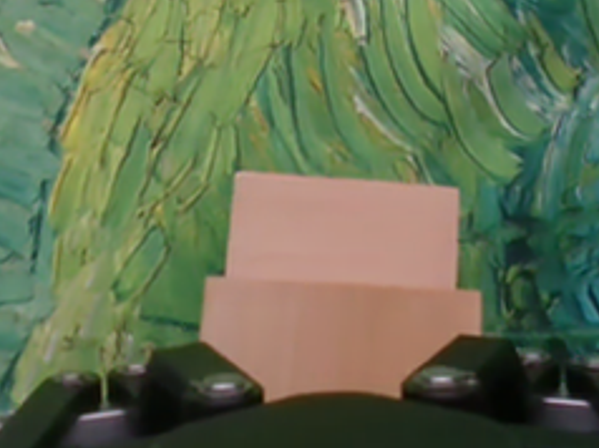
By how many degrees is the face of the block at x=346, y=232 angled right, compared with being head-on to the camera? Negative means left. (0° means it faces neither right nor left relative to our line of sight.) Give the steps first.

Normal (right, down, forward): [0.03, -0.21, -0.98]
Result: 4

